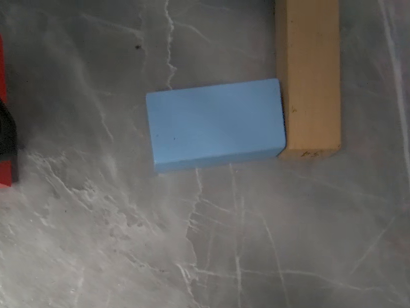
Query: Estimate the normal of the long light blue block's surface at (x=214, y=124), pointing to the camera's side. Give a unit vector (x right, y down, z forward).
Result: x=0.18, y=-0.35, z=-0.92
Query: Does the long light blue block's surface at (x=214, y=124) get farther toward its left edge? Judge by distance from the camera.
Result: nope
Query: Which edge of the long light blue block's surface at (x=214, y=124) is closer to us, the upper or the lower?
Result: lower
